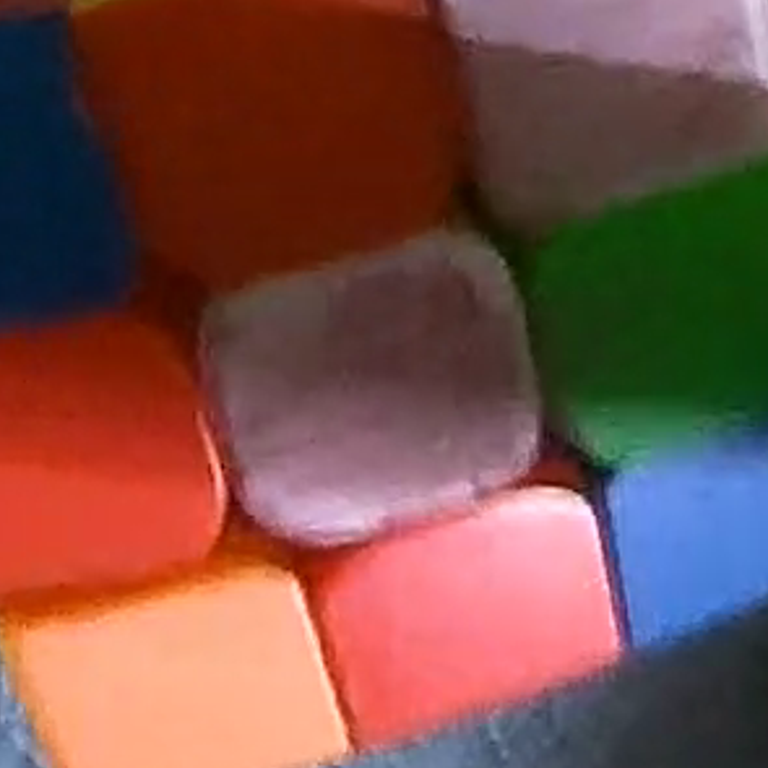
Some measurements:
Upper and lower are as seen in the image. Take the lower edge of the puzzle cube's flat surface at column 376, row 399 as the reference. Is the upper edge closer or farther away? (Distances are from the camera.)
Closer.

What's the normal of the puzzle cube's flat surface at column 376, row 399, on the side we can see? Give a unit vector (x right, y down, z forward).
[0.14, 0.43, -0.89]

